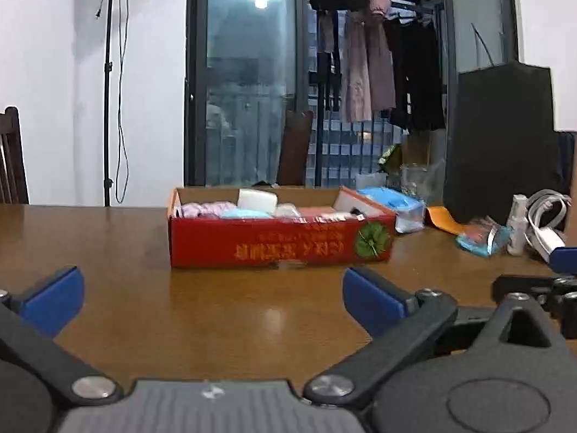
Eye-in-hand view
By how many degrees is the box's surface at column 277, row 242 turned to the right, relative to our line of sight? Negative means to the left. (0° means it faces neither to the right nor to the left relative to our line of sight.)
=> 13
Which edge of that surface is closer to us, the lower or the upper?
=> Upper
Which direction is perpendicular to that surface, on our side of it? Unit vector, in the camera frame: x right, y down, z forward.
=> x=0.24, y=0.28, z=-0.93
